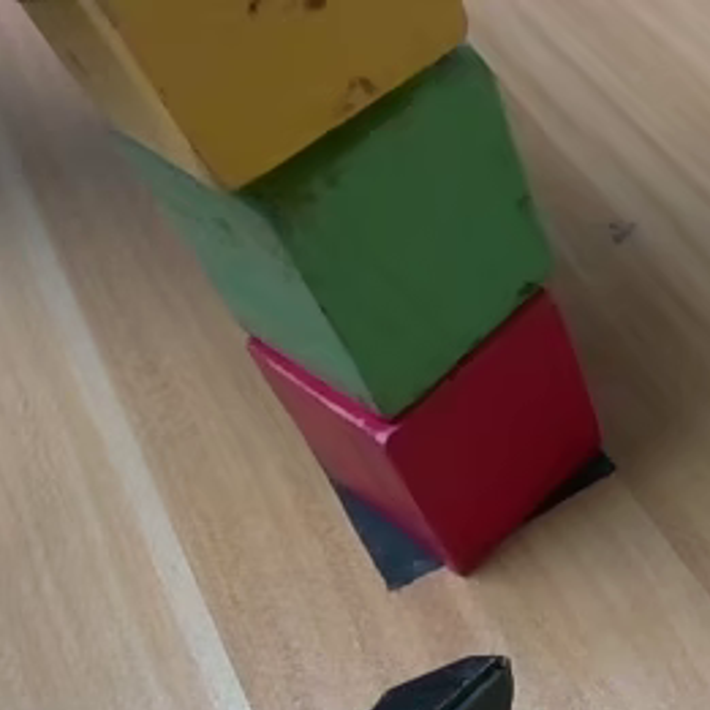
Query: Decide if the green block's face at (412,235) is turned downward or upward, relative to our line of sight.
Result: Down.
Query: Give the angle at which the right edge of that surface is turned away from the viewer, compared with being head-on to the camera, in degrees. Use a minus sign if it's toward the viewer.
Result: 38
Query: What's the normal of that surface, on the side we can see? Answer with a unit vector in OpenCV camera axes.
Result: [0.56, 0.34, -0.76]
